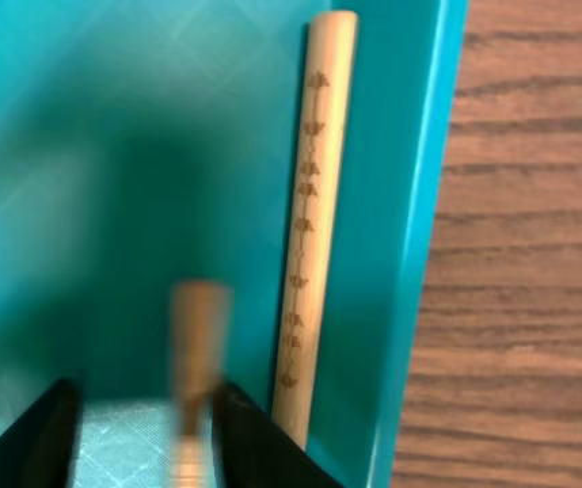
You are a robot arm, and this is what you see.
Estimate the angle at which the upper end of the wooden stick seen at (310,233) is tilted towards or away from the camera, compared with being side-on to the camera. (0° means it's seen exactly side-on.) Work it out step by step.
Ends: upper (332,11); lower (288,444)
Axis, lower to upper (right, down, forward): x=0.09, y=-0.98, z=-0.18
Result: 11° towards

